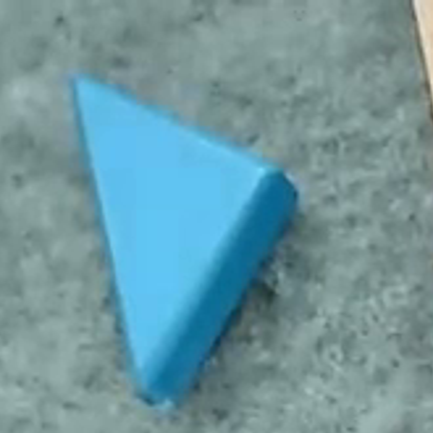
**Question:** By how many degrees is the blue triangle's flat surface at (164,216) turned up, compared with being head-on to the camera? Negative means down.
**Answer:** 29

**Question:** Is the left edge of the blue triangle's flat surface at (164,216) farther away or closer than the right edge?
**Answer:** Farther away.

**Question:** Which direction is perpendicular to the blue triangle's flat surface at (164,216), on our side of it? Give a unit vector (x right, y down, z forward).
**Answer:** (-0.44, -0.44, -0.78)

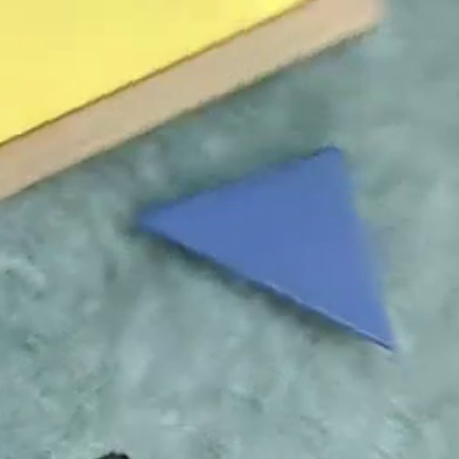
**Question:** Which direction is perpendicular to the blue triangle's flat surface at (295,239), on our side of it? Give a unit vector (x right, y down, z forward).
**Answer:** (0.16, -0.04, -0.99)

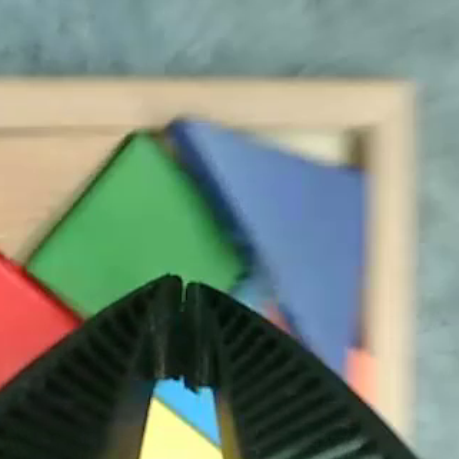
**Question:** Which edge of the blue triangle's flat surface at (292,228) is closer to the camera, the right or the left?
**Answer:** Left.

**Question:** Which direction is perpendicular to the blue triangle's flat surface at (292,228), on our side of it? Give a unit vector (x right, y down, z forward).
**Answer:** (0.36, 0.09, -0.93)

